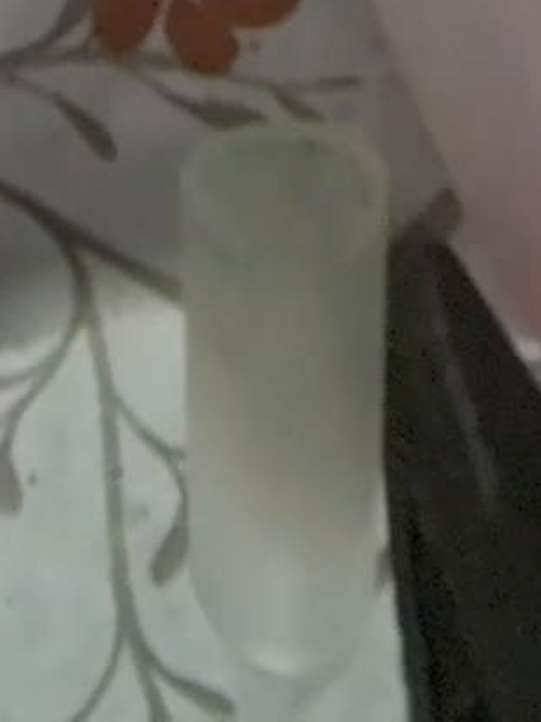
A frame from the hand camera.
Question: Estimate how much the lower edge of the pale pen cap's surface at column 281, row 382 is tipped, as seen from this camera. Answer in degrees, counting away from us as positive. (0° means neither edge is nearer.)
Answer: 42

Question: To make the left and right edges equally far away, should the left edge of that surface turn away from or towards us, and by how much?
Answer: Turn it 1 deg towards us

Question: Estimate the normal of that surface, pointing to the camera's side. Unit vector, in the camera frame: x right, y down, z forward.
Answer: (-0.03, 0.66, -0.75)

